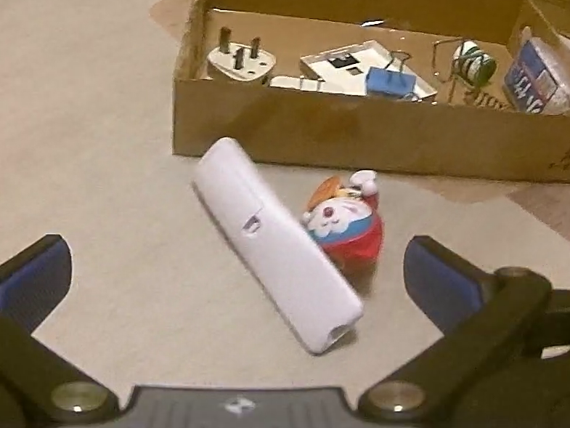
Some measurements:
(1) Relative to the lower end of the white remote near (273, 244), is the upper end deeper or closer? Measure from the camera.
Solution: deeper
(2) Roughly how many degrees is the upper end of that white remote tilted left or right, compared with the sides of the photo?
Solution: left by 36°
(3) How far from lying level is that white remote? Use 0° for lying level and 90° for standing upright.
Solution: 3°
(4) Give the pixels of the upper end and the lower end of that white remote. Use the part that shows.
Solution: (205, 149) and (342, 338)
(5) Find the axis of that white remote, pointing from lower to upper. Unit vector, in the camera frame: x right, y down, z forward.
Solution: (-0.55, -0.72, 0.43)
